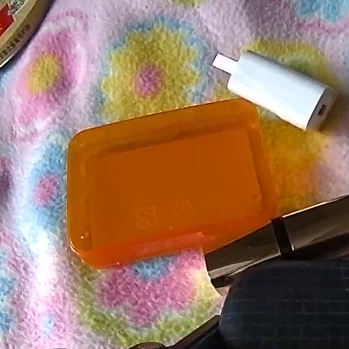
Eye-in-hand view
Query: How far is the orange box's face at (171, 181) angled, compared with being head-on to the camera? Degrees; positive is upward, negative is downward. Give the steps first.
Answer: Normal (right, down, forward): x=-0.18, y=-0.39, z=-0.90
Result: 22
